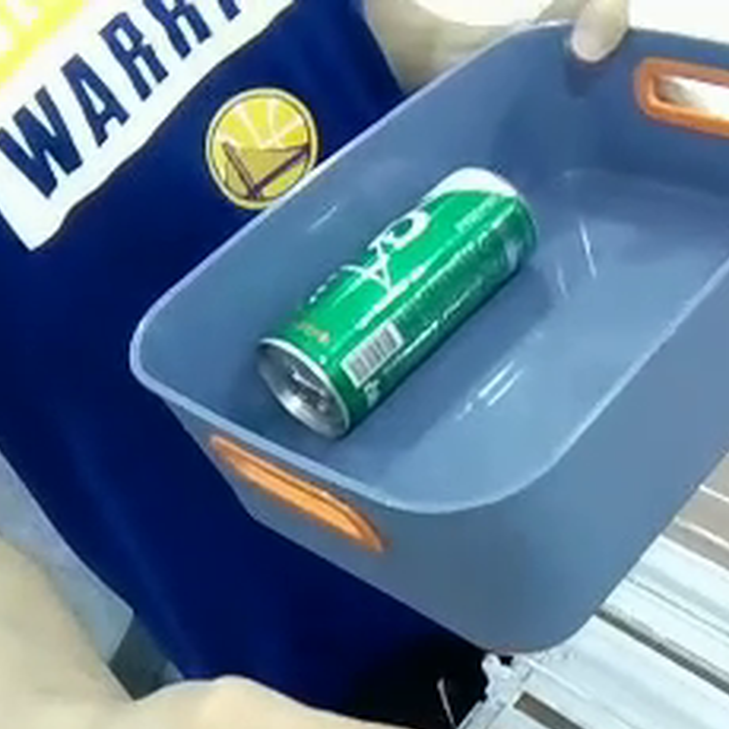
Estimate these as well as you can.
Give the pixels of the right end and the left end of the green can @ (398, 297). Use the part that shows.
(518, 192) and (282, 406)
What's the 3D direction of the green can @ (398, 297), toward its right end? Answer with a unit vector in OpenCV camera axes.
(0.66, -0.64, 0.38)
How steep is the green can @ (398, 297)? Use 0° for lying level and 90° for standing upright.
2 deg
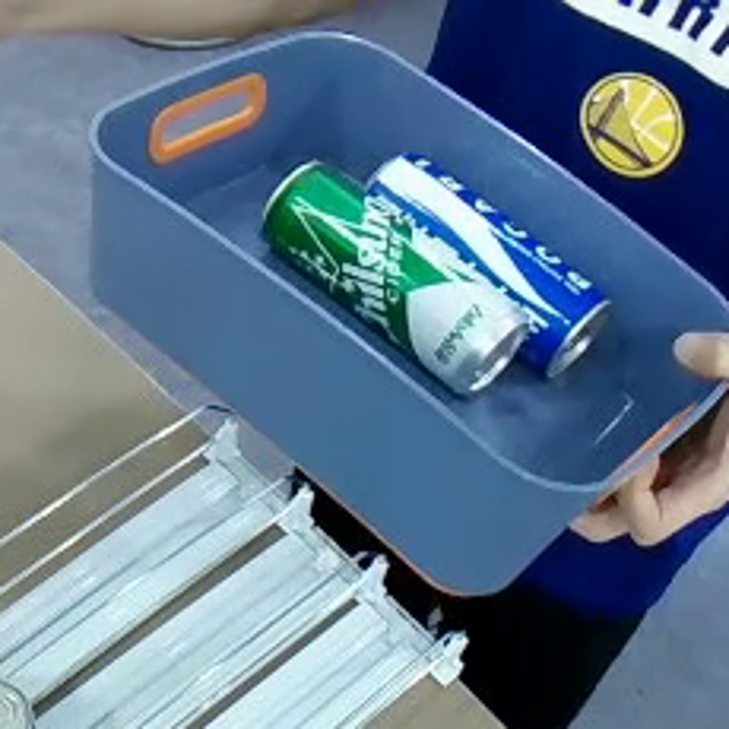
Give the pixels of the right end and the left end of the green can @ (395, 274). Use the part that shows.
(508, 366) and (279, 187)
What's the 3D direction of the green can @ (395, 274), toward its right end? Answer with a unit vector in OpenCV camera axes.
(0.72, 0.61, -0.32)
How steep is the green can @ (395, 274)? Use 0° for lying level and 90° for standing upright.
2 deg
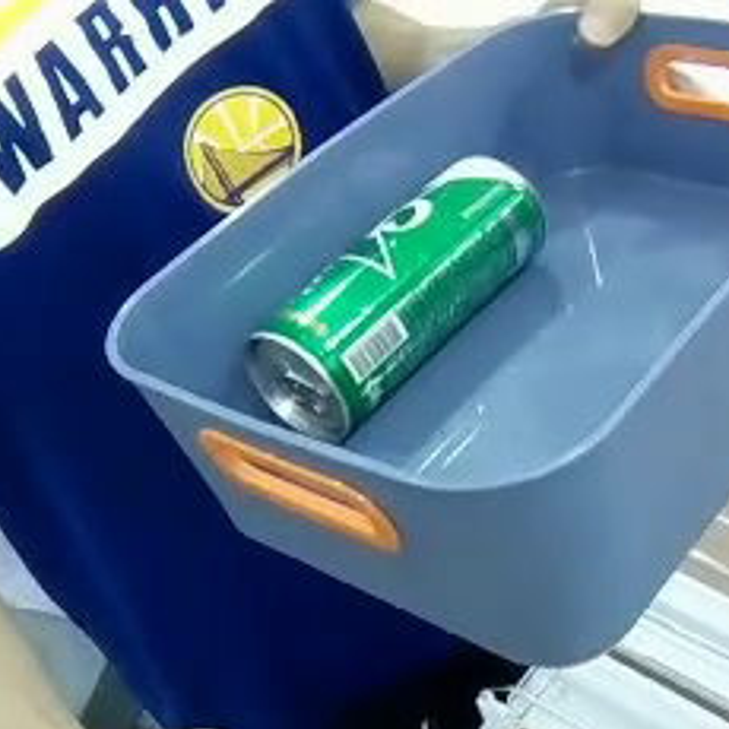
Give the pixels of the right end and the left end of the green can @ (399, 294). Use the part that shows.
(526, 180) and (277, 413)
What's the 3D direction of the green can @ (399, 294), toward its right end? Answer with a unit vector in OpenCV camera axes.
(0.63, -0.64, 0.44)
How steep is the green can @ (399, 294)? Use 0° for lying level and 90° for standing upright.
2 deg
